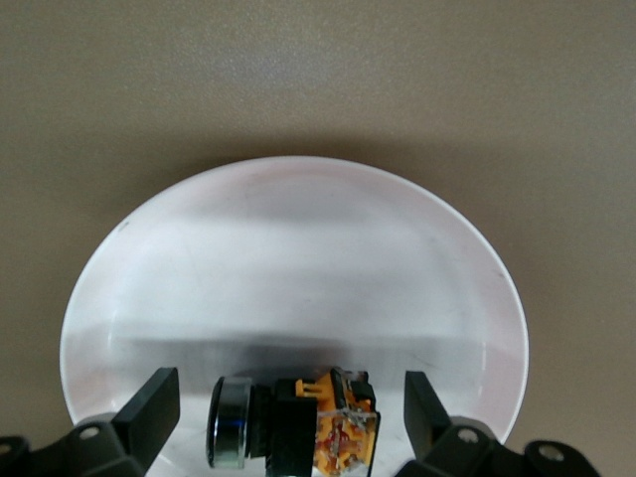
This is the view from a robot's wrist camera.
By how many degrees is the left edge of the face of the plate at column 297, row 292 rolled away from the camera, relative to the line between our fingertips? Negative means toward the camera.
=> -1
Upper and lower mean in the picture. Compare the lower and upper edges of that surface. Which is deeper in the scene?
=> Lower.
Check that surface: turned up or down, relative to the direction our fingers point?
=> Down.
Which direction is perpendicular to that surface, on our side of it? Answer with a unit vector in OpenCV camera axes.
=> x=0.03, y=0.32, z=-0.95
